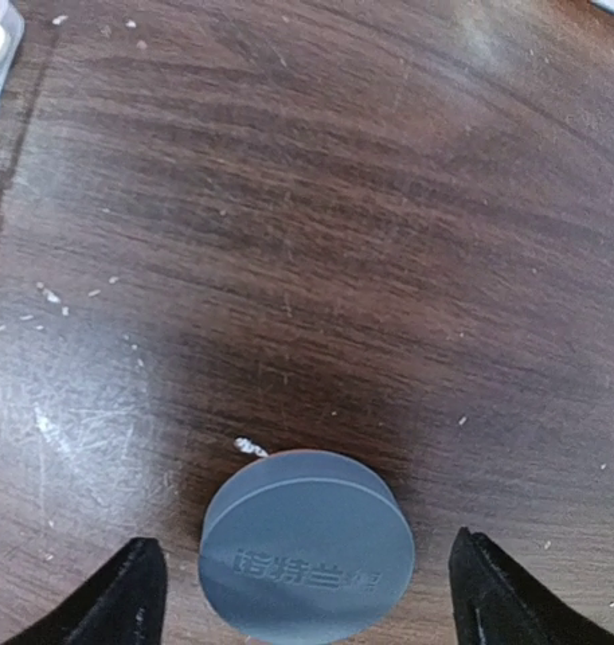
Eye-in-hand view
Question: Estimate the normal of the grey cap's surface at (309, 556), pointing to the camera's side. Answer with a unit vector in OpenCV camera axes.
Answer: x=0.10, y=0.09, z=-0.99

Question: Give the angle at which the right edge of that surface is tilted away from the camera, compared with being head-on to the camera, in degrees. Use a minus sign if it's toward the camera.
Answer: 7

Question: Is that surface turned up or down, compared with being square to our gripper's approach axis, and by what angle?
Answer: Up by 19°.

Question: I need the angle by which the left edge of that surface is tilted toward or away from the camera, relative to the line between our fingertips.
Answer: Toward by 5°.

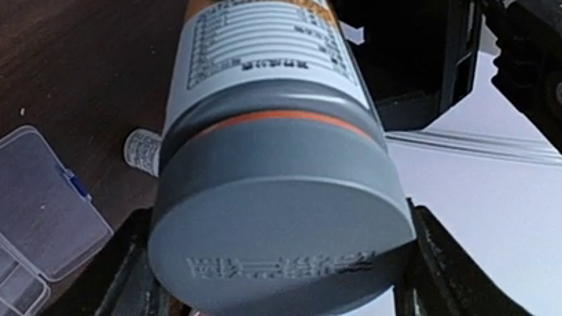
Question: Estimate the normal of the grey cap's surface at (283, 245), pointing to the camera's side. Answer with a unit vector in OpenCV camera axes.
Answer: x=0.02, y=0.64, z=-0.77

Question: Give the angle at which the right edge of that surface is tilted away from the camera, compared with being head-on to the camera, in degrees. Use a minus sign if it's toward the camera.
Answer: 2

